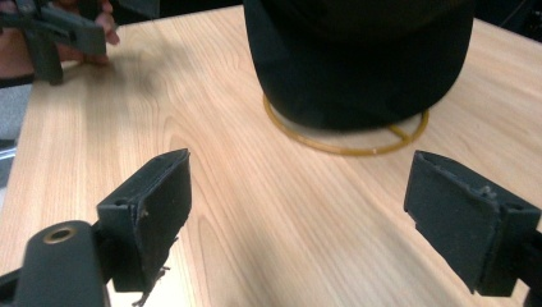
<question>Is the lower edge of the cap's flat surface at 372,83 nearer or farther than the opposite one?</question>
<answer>Farther.</answer>
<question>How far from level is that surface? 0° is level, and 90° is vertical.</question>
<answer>70°.</answer>
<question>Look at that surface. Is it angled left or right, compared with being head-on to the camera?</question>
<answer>Right.</answer>
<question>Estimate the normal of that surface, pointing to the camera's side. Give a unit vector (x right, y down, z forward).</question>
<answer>x=0.20, y=0.43, z=-0.88</answer>
